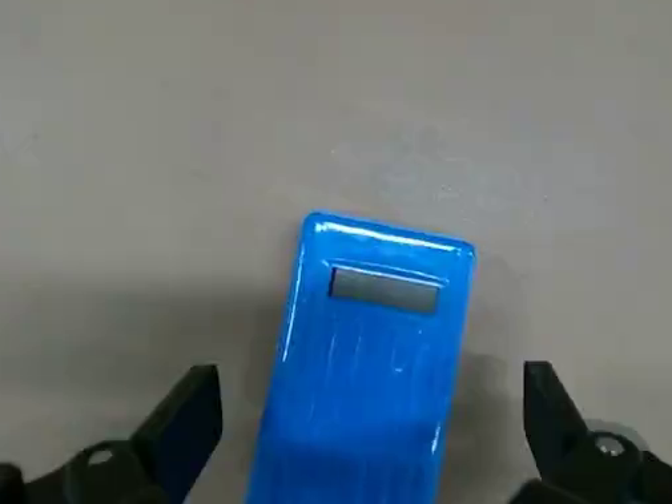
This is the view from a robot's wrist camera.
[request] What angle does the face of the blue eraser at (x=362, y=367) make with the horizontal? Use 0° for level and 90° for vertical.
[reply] 3°
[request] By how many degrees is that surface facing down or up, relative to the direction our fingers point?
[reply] 11° up
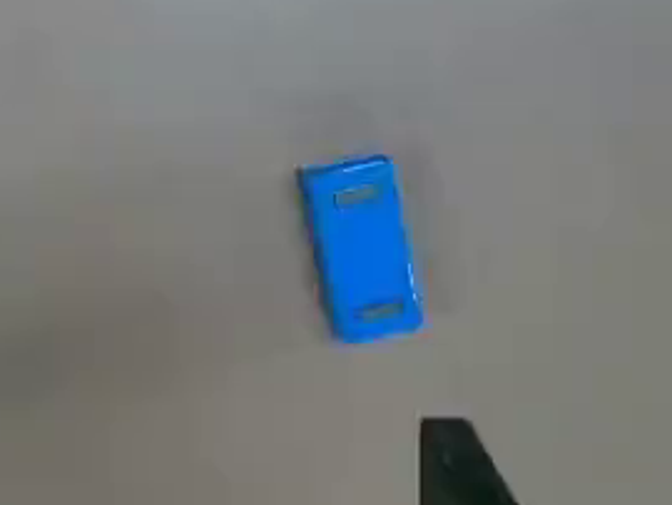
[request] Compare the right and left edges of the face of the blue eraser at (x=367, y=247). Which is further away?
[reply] right
